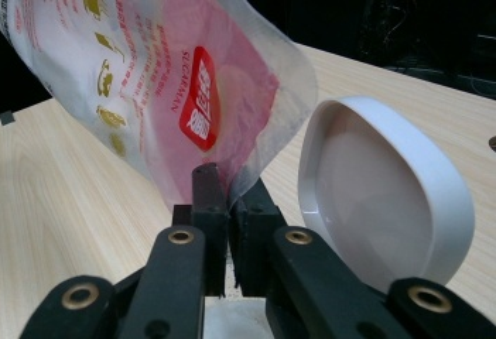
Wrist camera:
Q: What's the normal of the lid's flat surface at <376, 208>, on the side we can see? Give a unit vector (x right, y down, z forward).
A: x=-0.97, y=0.10, z=-0.20
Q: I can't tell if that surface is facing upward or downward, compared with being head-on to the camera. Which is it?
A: Down
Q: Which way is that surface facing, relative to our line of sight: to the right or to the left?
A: Left
